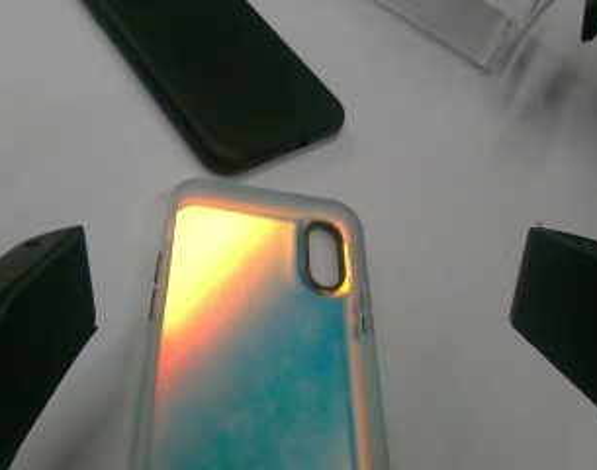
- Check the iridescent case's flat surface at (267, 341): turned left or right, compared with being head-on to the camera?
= right
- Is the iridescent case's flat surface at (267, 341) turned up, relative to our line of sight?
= yes
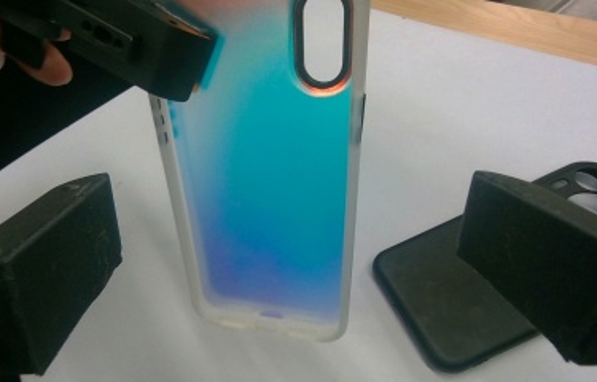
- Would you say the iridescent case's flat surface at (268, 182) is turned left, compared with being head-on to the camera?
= yes
